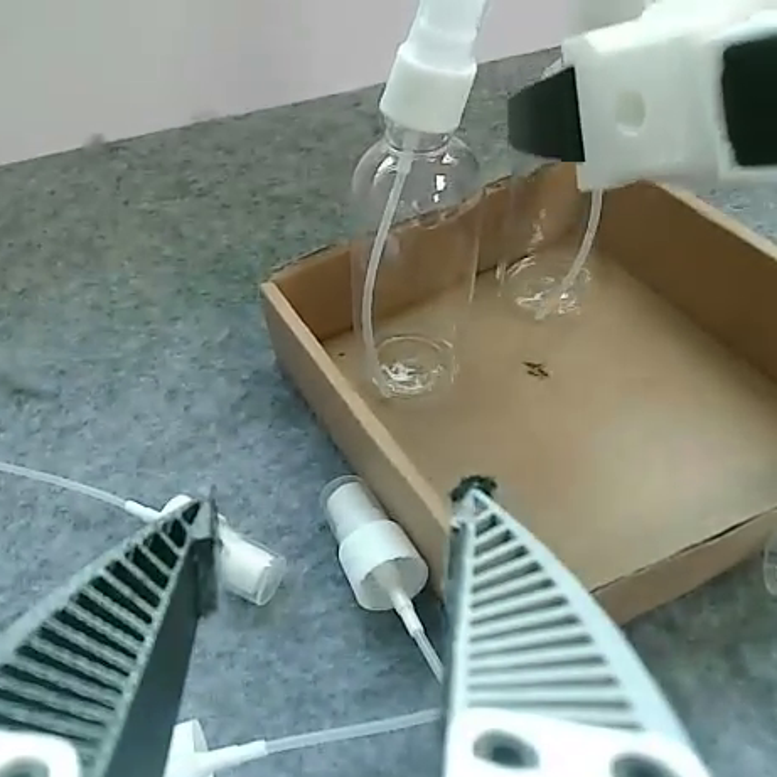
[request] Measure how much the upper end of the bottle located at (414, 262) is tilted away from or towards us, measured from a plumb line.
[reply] Away by 2°
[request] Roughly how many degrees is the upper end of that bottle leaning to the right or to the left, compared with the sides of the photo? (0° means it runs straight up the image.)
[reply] Right by 3°
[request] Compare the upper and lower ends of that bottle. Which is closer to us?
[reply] Upper
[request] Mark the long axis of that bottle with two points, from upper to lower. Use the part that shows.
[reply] (423, 116) and (407, 397)
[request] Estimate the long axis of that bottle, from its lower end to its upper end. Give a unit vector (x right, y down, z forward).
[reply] (0.02, -0.68, -0.73)
